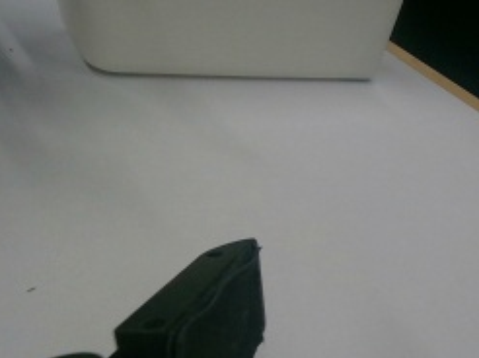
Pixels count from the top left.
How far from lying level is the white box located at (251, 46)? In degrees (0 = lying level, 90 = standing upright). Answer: 4 deg
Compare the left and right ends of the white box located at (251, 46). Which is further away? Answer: The right end
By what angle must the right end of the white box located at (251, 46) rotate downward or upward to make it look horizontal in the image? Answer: Turn it 1 deg upward
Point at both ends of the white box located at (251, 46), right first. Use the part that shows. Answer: (399, 47) and (71, 44)
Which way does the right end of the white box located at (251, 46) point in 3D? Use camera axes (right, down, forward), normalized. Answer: [0.93, -0.19, 0.31]
